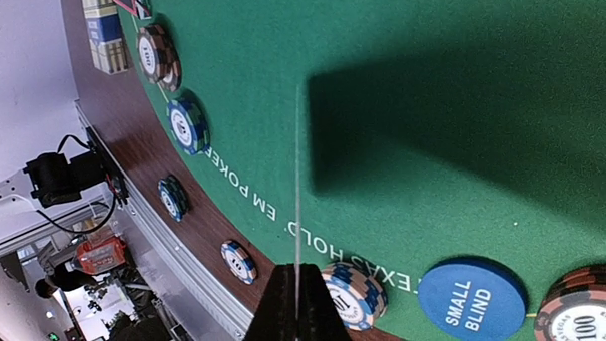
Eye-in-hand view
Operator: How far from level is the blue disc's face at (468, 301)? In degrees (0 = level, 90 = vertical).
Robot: 1 degree.
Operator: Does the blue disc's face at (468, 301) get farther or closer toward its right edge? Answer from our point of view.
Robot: Closer.
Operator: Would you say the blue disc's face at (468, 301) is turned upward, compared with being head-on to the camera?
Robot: No.
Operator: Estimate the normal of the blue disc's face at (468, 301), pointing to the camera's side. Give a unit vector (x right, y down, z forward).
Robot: x=-0.67, y=0.42, z=-0.61
